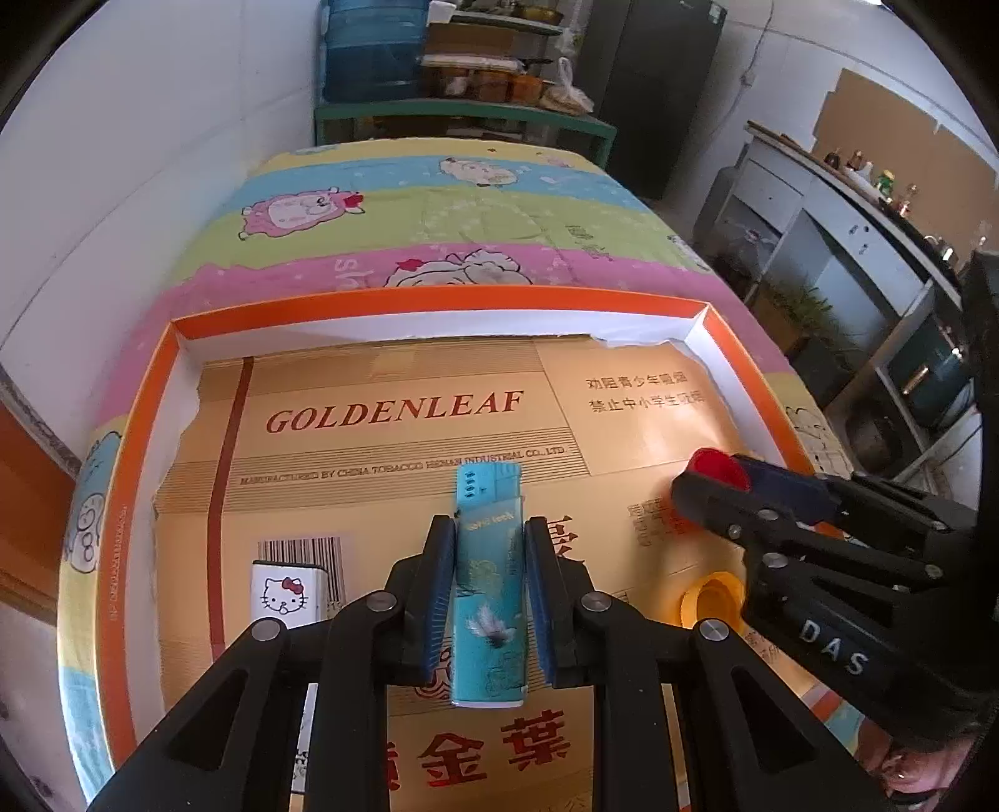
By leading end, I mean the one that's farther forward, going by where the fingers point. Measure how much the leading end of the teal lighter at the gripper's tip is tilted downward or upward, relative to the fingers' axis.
Up by 43°
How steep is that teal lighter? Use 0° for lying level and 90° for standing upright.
4°
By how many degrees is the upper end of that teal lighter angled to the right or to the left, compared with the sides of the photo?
0°
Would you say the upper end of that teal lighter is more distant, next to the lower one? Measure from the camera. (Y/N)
Y
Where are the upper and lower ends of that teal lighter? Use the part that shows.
(491, 461) and (492, 708)
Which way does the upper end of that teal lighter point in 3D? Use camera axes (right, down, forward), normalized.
[-0.01, -0.82, 0.58]
